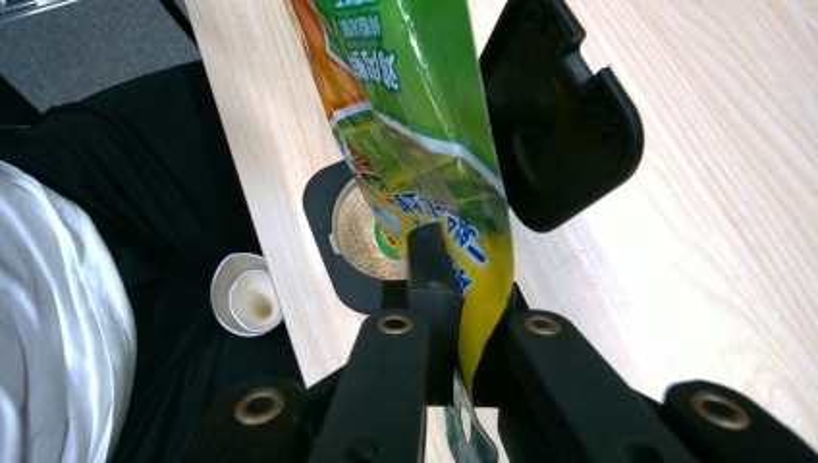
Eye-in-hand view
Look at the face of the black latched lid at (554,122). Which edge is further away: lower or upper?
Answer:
The lower edge
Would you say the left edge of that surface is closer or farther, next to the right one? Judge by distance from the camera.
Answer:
Farther
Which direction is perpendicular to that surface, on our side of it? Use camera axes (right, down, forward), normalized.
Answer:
[-0.90, 0.30, -0.31]
